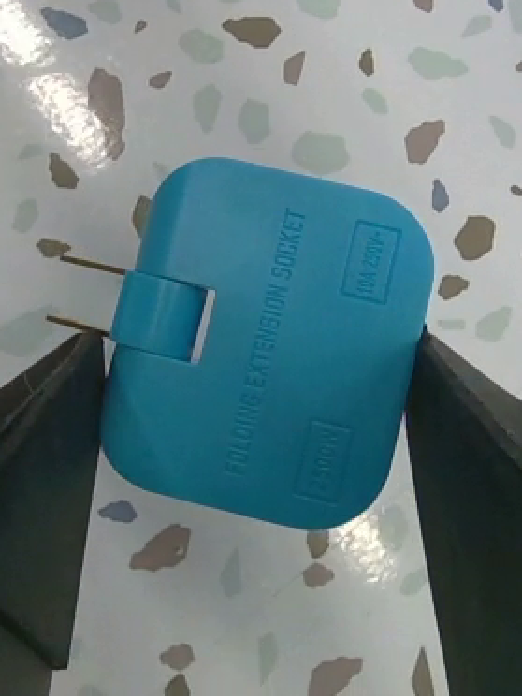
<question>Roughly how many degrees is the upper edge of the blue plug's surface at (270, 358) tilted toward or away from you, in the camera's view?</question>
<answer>toward by 2°</answer>
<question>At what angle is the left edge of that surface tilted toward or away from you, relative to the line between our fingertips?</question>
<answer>toward by 1°</answer>
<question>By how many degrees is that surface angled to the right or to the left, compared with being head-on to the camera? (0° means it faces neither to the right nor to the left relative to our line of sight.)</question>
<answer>right by 1°</answer>
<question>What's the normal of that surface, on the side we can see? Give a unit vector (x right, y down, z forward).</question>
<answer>x=0.01, y=0.02, z=-1.00</answer>
